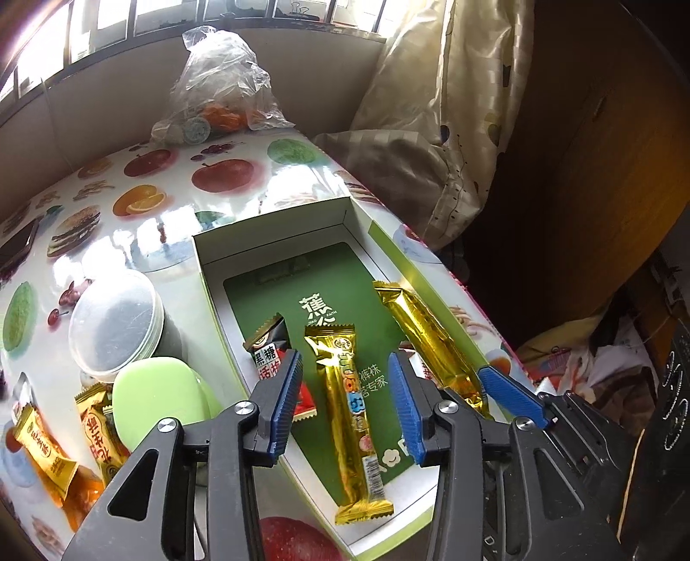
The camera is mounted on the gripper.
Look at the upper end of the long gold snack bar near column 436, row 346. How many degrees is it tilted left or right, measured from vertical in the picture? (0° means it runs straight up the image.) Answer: 39 degrees left.
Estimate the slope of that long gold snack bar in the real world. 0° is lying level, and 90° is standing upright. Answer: 7 degrees.
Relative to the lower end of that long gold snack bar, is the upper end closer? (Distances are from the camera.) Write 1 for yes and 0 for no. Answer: 0
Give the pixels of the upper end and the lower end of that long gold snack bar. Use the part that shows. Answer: column 378, row 277 and column 490, row 416
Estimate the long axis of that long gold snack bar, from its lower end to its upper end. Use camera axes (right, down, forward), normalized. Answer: x=-0.51, y=-0.67, z=0.54
